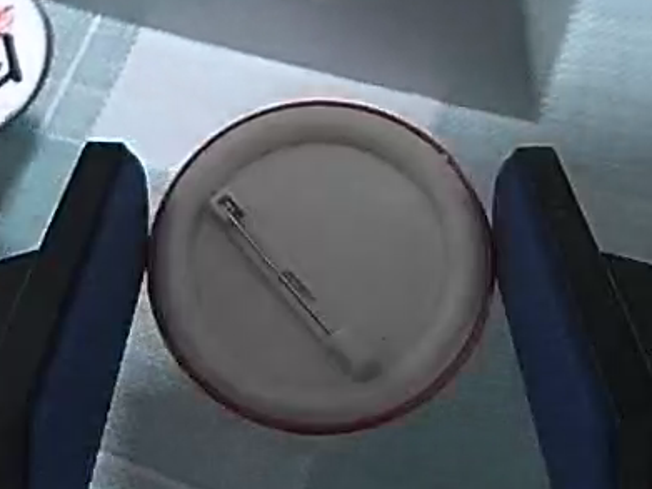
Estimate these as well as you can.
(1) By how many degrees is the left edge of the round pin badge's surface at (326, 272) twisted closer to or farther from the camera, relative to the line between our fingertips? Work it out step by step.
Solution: Normal (right, down, forward): (0.04, -0.22, -0.97)
Line between the fingertips: (1.00, 0.00, 0.01)
Result: 2 degrees closer
